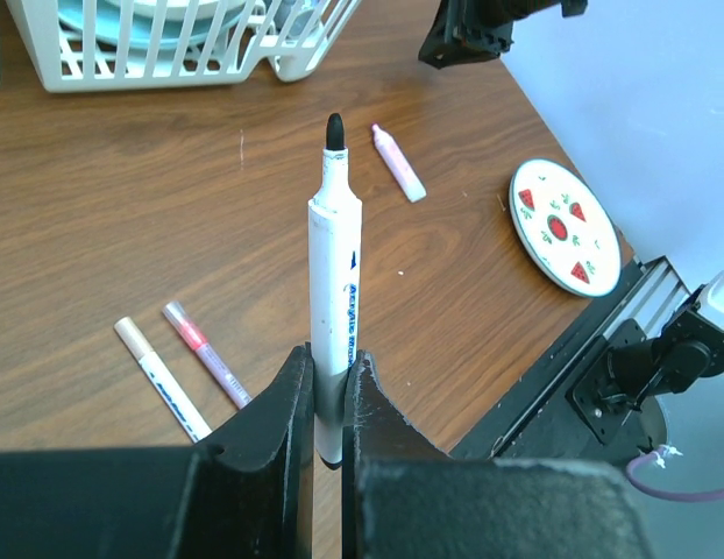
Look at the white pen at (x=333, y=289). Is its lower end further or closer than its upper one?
further
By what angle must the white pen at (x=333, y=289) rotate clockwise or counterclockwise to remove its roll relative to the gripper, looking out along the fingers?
turn it 2 deg counterclockwise
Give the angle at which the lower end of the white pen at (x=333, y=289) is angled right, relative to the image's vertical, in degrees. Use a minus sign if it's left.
-1
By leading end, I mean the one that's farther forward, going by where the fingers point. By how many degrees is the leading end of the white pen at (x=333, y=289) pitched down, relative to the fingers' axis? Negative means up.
-70
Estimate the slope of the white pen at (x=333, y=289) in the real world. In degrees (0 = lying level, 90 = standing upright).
47 deg
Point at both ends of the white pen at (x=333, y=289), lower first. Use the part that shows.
(x=329, y=467) and (x=338, y=113)
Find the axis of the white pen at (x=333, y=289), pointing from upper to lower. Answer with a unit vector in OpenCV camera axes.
(-0.05, 0.88, 0.47)
